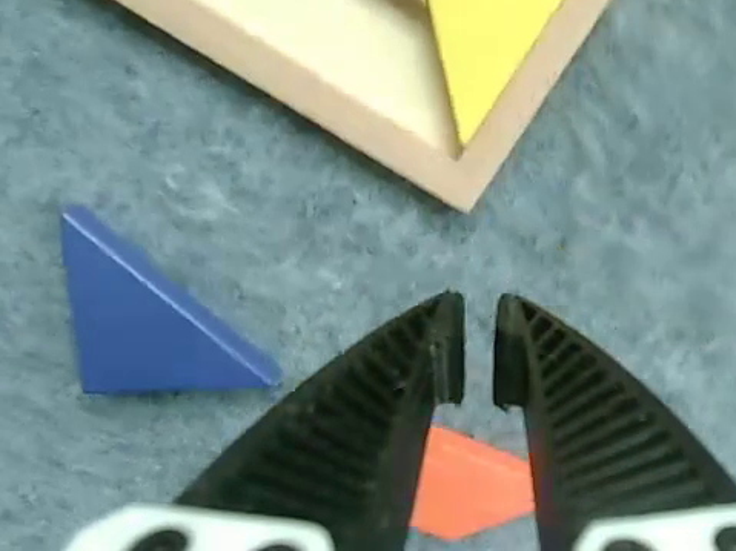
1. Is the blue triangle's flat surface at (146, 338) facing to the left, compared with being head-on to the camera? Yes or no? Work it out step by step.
Normal (right, down, forward): [-0.17, 0.23, -0.96]
Result: Yes
